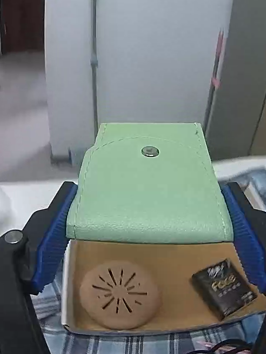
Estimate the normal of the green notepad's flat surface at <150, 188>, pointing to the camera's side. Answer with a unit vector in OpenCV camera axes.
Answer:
[-0.01, -0.73, -0.68]
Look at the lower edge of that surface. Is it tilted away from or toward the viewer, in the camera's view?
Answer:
toward
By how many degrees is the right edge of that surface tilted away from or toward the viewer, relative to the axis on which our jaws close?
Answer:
away by 1°
